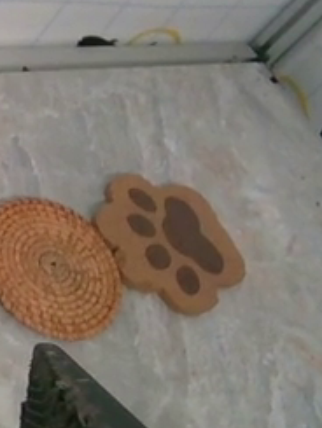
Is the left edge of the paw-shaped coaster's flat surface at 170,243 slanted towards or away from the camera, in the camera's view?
towards

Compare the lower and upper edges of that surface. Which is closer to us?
lower

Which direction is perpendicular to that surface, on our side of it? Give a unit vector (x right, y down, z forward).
[0.58, -0.52, -0.63]

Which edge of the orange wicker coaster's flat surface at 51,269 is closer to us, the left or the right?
left

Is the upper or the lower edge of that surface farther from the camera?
upper

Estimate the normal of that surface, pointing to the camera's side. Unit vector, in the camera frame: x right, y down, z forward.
[0.58, -0.51, -0.64]

